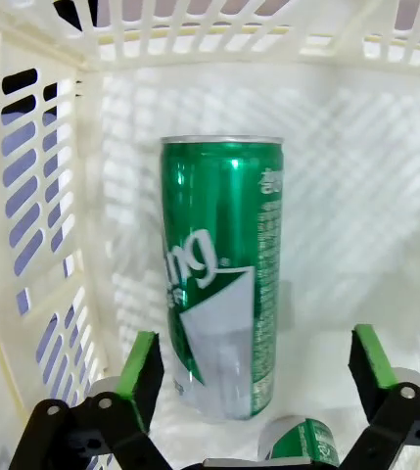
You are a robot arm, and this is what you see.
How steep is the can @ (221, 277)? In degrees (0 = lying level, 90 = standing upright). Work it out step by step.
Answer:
Ends: upper (227, 136); lower (219, 419)
Axis, lower to upper (right, down, forward): x=0.02, y=-0.96, z=-0.29
Up: x=-0.10, y=0.26, z=-0.96
Result: 2 degrees
